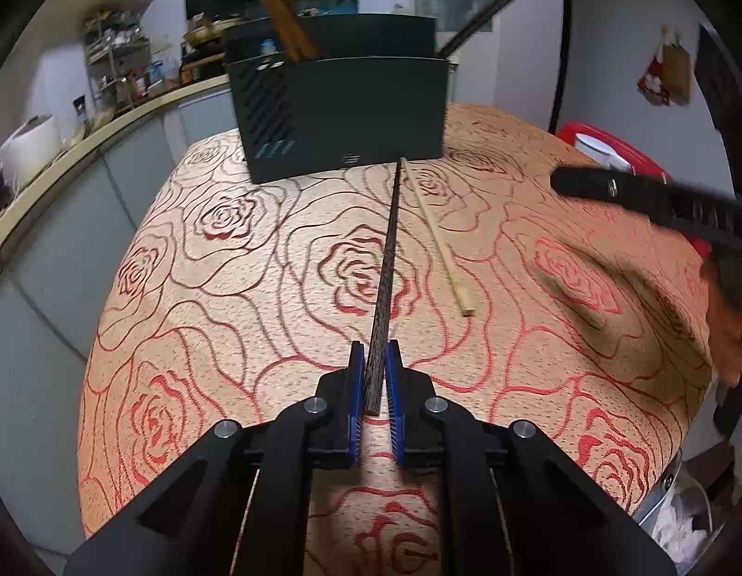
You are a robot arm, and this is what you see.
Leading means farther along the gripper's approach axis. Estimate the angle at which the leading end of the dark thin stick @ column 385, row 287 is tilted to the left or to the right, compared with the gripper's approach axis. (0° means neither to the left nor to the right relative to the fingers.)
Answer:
8 degrees right.
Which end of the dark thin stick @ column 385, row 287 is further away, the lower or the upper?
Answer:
Upper.
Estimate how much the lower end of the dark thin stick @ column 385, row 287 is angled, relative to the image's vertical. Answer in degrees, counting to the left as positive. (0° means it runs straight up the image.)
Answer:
7
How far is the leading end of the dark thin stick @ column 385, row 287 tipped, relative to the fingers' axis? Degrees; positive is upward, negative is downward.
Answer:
32
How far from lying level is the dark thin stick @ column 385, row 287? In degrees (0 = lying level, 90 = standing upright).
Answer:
0 degrees.
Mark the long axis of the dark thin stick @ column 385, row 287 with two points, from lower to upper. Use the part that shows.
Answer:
column 369, row 414 and column 399, row 159
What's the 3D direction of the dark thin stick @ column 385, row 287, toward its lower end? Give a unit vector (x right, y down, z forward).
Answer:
[-0.12, 0.74, -0.66]
